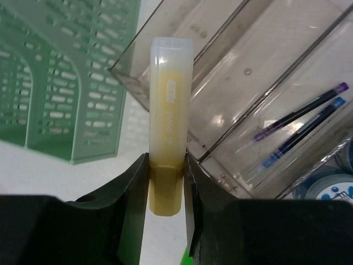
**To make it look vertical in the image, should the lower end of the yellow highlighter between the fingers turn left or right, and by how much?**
turn it right by 3 deg

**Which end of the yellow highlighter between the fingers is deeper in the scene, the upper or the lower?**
the lower end

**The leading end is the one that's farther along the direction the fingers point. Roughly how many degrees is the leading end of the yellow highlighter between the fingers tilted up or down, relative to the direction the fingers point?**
up by 59 deg

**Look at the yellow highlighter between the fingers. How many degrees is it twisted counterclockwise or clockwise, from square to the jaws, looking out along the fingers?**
clockwise by 3 deg

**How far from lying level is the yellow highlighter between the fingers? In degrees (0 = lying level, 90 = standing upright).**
16 deg

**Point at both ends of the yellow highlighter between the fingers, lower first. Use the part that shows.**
(164,215) and (172,37)

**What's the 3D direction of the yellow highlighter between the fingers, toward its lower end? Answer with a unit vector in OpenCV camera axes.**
x=-0.05, y=0.94, z=0.33

